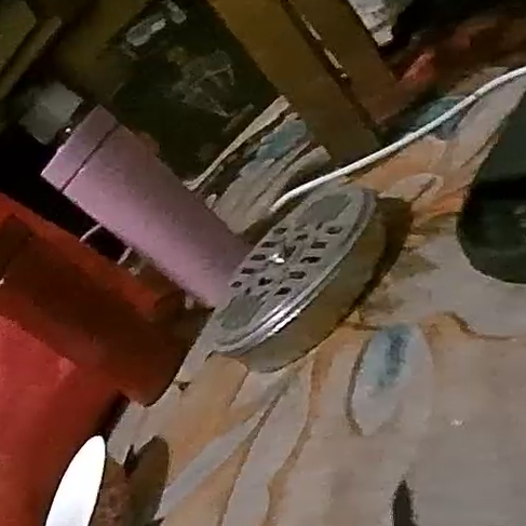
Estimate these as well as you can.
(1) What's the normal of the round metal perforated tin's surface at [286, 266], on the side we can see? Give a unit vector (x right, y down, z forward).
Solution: (-0.69, -0.64, -0.35)
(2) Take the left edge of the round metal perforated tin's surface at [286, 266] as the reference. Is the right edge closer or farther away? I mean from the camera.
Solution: Closer
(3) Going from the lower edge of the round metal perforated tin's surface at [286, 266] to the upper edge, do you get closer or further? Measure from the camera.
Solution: Further
